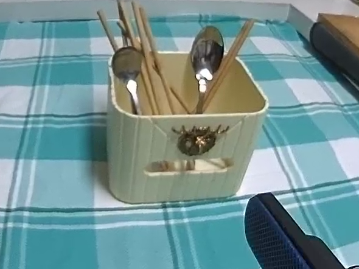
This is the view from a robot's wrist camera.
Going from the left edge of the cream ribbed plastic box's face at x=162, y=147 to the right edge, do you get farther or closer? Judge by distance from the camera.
farther
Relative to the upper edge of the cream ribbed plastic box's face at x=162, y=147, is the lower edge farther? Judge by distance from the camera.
yes
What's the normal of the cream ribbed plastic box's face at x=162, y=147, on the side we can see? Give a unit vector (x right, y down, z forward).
(0.20, 0.65, -0.73)
